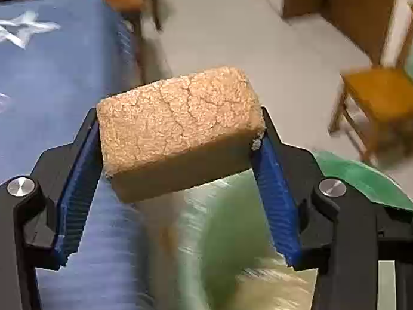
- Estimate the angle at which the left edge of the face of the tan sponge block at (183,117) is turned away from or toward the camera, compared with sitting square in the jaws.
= 8 deg away from the camera
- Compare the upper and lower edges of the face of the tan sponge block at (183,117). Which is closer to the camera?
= the lower edge
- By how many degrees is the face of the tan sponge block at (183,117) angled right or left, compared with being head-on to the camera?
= 8 deg left
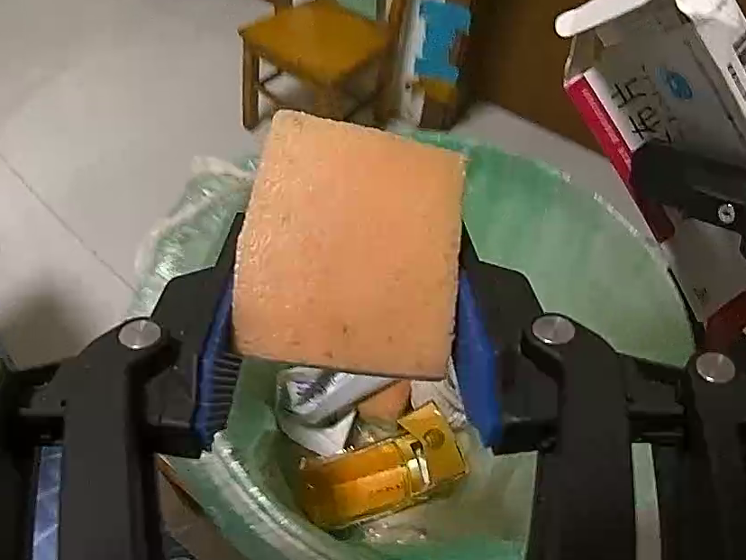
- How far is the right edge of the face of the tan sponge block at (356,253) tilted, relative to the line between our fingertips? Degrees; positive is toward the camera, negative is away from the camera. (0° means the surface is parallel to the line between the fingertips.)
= -5
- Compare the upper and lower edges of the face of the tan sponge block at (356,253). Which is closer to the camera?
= the lower edge
